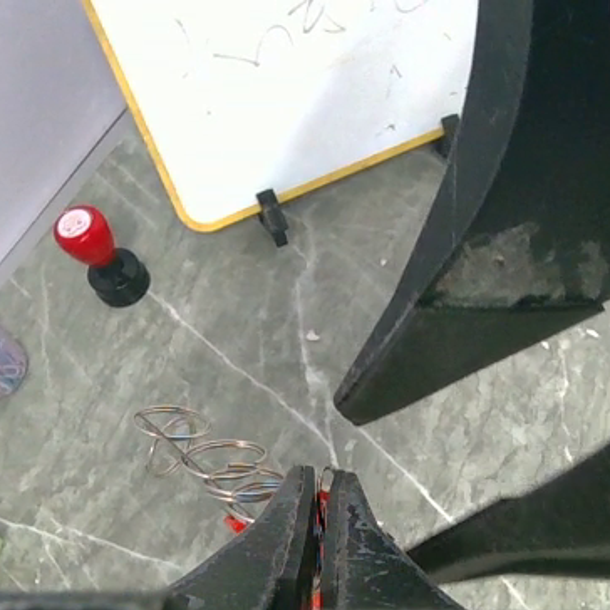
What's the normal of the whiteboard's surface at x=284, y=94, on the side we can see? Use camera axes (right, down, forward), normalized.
x=0.03, y=-0.03, z=-1.00

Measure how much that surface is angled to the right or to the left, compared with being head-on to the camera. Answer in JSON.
{"direction": "right", "degrees": 1}

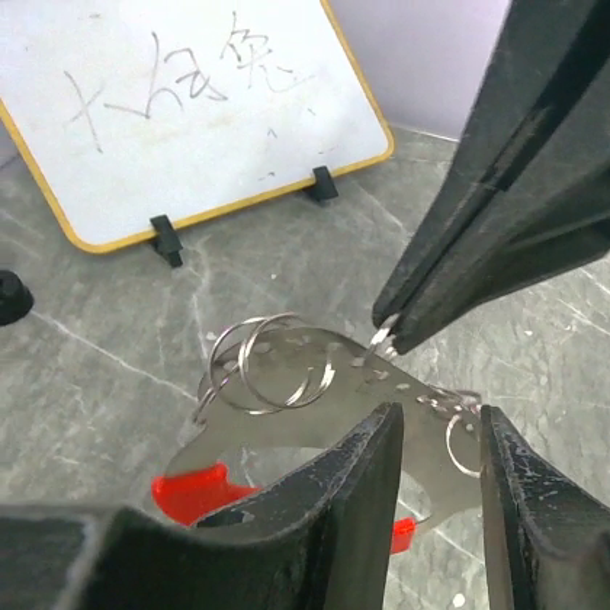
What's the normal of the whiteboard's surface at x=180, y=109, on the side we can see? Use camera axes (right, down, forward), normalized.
x=0.21, y=-0.22, z=-0.95

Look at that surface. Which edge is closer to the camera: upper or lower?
lower

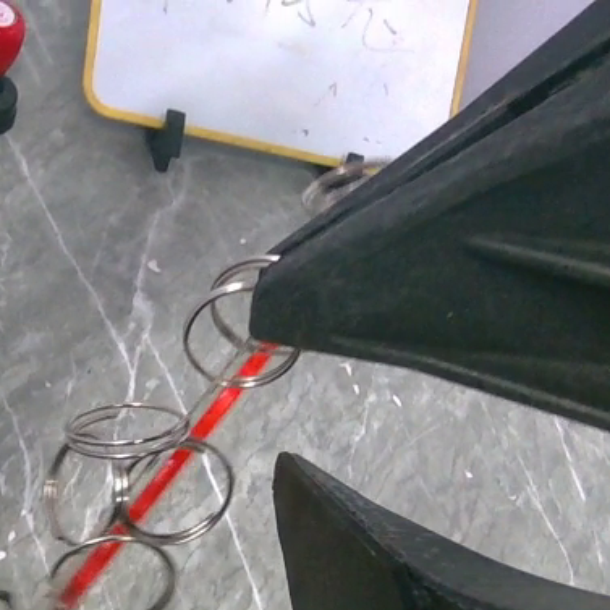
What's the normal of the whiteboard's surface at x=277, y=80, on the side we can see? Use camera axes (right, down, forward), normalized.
x=0.51, y=0.03, z=-0.86

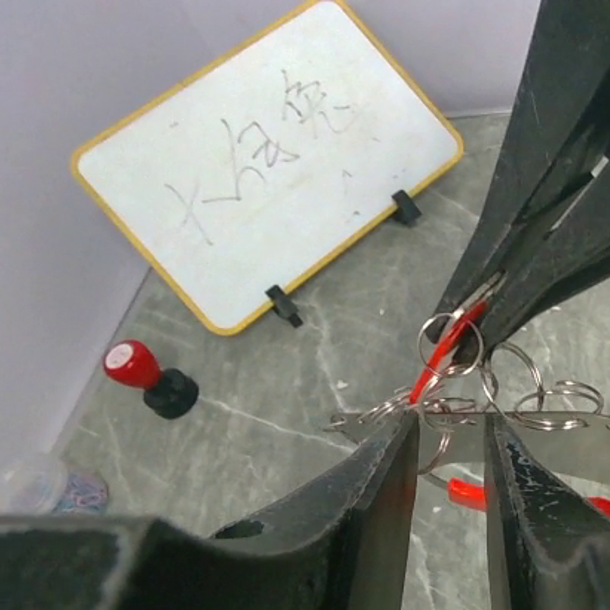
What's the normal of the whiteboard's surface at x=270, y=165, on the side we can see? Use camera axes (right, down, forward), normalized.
x=-0.08, y=-0.22, z=-0.97

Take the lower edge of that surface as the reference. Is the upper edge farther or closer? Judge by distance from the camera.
farther

